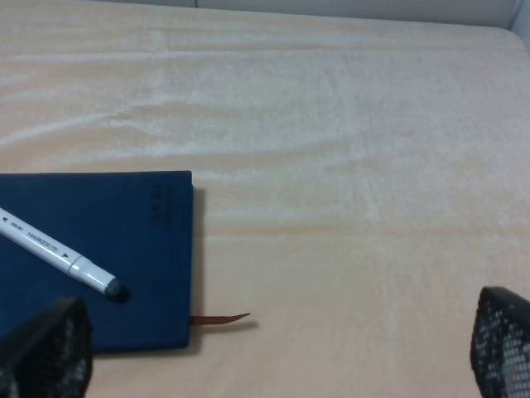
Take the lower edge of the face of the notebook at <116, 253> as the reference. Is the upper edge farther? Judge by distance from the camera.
yes
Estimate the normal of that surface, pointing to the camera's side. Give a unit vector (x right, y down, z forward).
x=0.06, y=-0.60, z=-0.80
